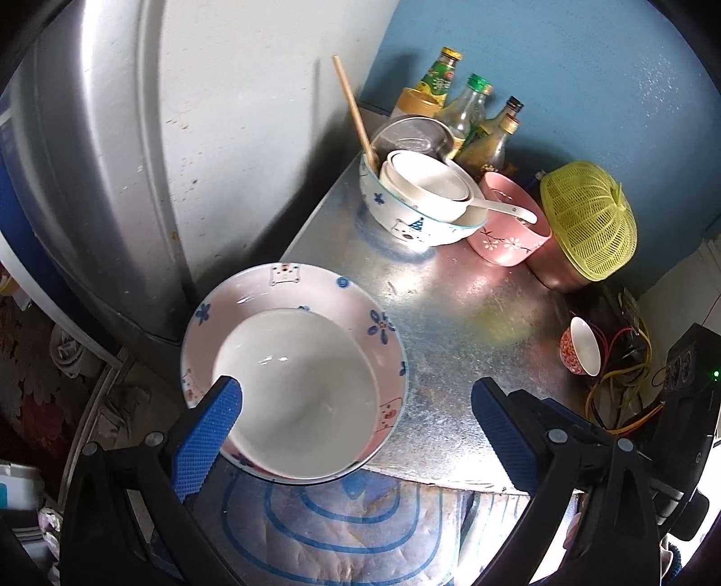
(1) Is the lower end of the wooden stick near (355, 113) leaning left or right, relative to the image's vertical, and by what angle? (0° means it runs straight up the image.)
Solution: 19° right.
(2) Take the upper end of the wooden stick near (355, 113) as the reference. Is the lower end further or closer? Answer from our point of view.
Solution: Further.
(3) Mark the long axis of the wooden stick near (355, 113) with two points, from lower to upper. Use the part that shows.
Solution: (375, 173) and (333, 55)
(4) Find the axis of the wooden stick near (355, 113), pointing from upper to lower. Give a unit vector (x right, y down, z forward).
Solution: [0.27, 0.46, 0.84]
